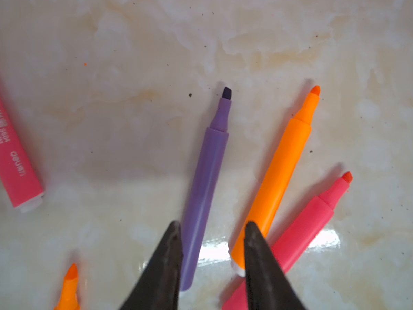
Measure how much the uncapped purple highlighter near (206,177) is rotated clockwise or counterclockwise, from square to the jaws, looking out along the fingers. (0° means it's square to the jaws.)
Clockwise by 17 degrees
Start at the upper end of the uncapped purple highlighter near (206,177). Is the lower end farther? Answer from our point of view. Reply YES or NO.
YES
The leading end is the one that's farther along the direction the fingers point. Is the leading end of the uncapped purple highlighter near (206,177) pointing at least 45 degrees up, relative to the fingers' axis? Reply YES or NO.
YES
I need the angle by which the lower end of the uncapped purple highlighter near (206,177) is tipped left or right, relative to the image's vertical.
Left by 14 degrees
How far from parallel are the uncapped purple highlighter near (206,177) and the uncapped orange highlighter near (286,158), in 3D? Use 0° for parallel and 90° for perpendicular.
11 degrees
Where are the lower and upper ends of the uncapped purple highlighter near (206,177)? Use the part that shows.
(178,290) and (228,87)
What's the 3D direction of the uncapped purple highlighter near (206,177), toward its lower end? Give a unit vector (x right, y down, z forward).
[-0.25, 0.96, 0.14]
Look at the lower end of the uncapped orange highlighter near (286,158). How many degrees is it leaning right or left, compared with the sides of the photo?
Left by 23 degrees
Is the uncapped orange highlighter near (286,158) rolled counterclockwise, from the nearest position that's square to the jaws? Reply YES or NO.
NO
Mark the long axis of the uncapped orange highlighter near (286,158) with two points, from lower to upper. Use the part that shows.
(254,234) and (317,85)
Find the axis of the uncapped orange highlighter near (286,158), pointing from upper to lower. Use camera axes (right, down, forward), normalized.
[-0.44, 0.89, 0.12]
